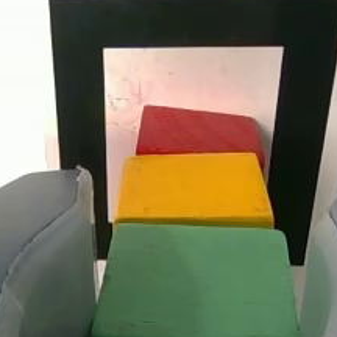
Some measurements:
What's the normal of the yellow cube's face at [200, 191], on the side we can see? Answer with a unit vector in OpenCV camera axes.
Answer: (-0.05, -0.89, -0.45)
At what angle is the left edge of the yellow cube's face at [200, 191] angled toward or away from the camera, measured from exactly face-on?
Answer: away by 2 deg
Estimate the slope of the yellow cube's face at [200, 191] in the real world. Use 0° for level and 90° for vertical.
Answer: 88 deg
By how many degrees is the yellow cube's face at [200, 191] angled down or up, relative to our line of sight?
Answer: up by 61 deg
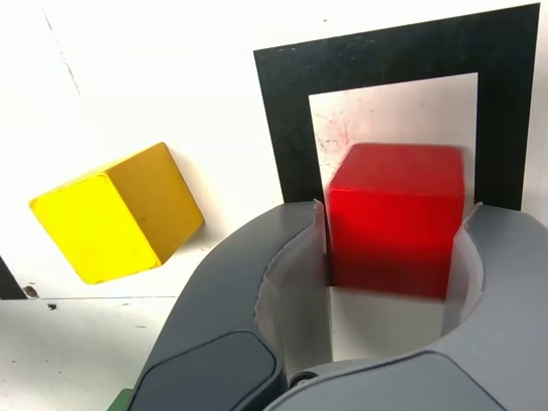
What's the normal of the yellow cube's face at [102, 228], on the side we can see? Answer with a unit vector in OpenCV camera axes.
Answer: (-0.24, 0.40, -0.88)
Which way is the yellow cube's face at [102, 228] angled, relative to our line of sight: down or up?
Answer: down
